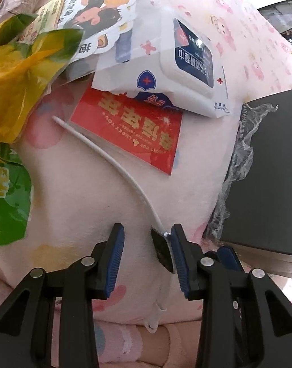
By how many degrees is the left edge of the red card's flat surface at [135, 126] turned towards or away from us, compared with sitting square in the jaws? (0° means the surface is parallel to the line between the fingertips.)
towards by 33 degrees
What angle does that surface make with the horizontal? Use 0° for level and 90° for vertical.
1 degree
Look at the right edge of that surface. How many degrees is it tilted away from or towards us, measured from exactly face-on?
away by 32 degrees
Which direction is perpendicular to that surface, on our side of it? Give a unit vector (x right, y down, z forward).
(0.57, 0.07, -0.82)
